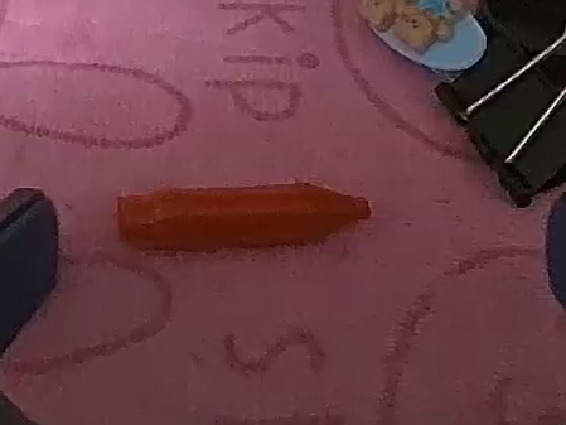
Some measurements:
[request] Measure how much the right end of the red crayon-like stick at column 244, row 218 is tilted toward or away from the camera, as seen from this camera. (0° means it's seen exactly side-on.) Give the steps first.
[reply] Ends: right column 371, row 210; left column 116, row 223
Axis, left to right (right, down, forward): x=0.98, y=-0.06, z=0.20
Result: 9 deg away
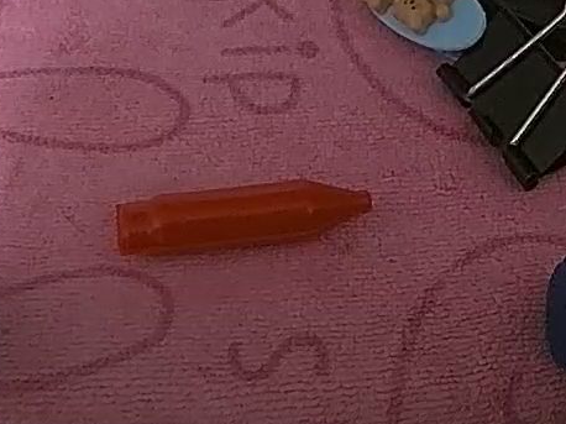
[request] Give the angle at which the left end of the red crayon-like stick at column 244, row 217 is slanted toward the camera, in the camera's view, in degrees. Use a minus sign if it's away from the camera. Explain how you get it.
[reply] Ends: left column 117, row 234; right column 371, row 198
Axis, right to left (right, down, forward): x=-0.98, y=0.14, z=-0.16
Result: 7
